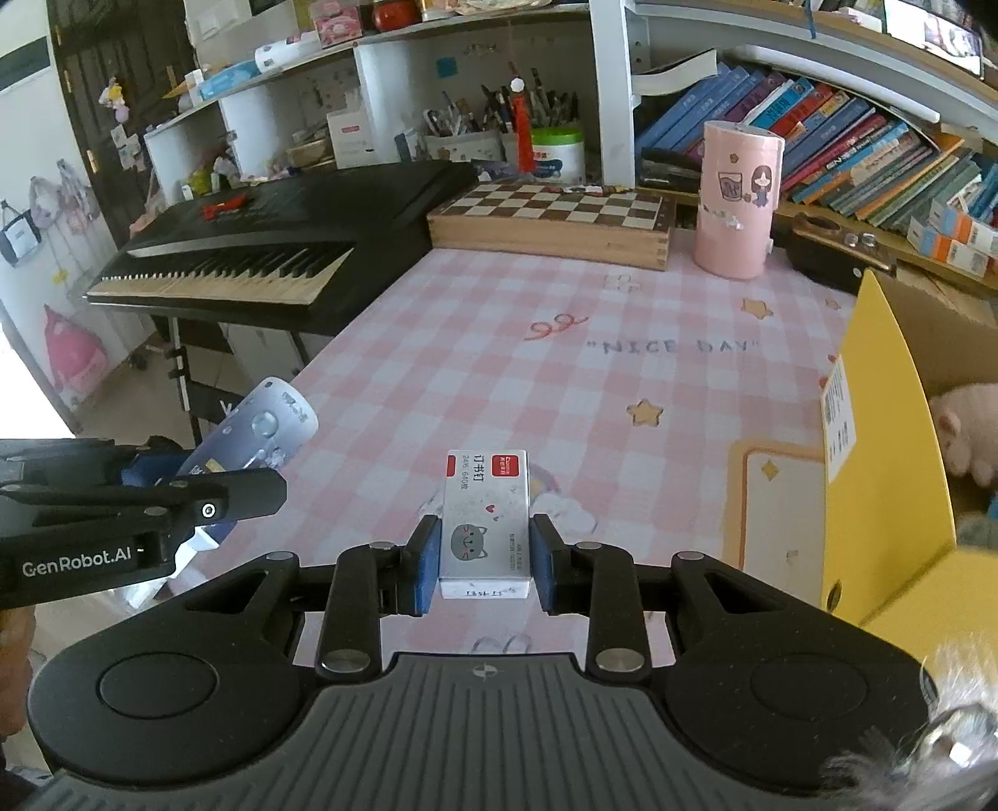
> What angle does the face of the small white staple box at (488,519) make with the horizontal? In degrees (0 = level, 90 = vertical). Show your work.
Normal (right, down, forward): [0.00, -0.75, -0.67]
Up: [-0.10, -0.72, -0.68]
Result: 6°
